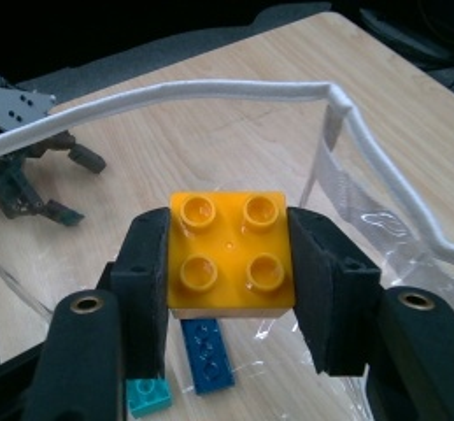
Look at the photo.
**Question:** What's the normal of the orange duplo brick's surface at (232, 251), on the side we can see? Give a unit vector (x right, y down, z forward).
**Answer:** [0.05, -0.36, -0.93]

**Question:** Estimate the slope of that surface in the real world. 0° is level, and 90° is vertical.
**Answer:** 14°

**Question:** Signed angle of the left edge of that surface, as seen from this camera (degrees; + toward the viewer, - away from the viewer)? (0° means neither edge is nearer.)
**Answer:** 4

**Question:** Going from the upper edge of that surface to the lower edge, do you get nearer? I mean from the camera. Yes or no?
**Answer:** yes

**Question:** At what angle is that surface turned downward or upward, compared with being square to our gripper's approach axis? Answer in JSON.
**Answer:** {"direction": "up", "degrees": 39}

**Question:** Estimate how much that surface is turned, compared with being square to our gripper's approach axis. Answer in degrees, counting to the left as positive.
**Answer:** 2

